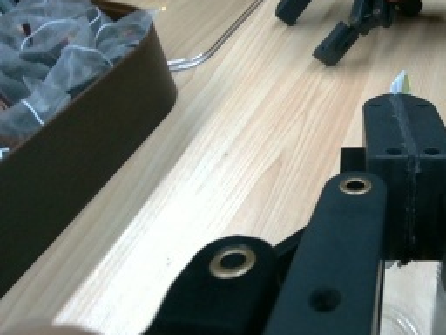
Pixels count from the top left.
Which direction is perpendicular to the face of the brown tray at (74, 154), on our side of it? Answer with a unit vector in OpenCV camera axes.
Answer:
(0.86, 0.25, -0.44)
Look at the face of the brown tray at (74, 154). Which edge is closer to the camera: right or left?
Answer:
The left edge.
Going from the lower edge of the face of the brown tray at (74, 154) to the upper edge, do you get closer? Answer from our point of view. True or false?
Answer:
True.
